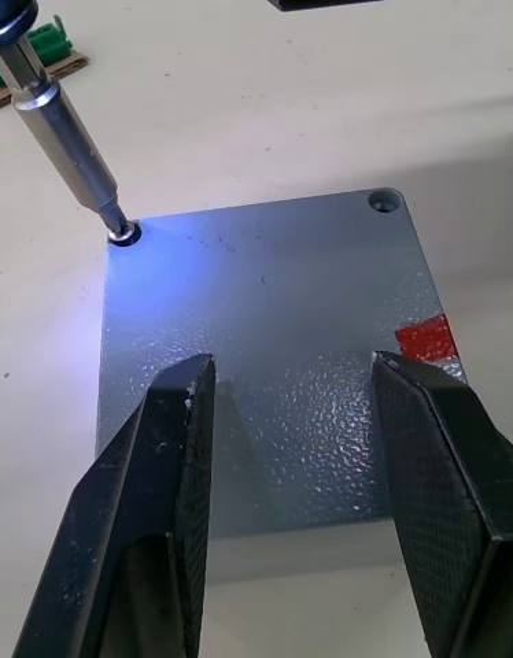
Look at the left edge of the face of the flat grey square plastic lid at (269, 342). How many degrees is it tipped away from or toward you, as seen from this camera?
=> 3 degrees away from me
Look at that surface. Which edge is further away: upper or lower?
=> the upper edge
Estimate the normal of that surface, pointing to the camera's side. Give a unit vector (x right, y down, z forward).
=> (-0.07, -0.49, -0.87)
